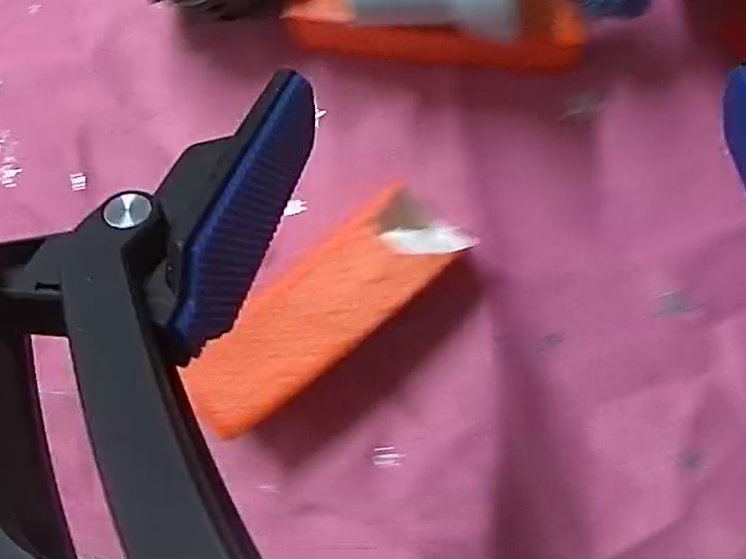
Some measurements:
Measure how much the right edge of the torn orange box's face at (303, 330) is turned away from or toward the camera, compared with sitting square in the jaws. Away by 3 degrees.
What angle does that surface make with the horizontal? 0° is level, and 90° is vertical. 3 degrees.
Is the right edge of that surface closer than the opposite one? Yes.
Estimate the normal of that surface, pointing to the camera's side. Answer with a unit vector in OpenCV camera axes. [-0.12, -0.14, -0.98]
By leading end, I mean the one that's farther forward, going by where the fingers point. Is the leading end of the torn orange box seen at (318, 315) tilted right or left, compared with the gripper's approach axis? Right.
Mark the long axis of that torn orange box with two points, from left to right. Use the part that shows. (196, 414) and (438, 208)
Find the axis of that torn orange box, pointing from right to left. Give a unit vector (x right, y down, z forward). [-0.73, 0.69, -0.02]
